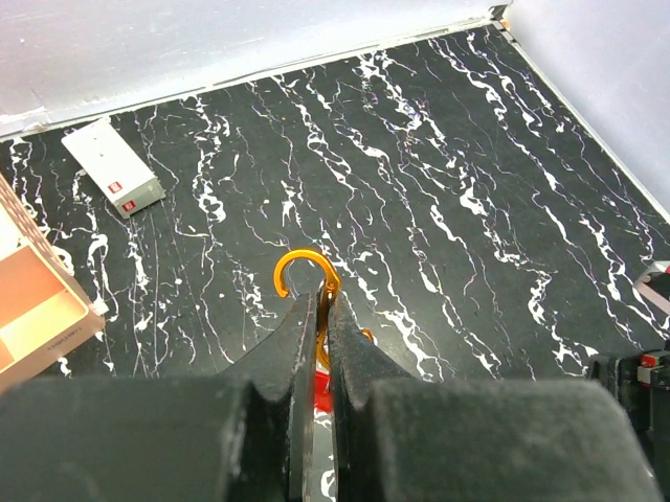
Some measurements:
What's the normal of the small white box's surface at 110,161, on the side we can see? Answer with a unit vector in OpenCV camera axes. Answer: [0.11, -0.44, -0.89]
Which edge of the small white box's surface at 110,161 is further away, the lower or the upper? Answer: Upper
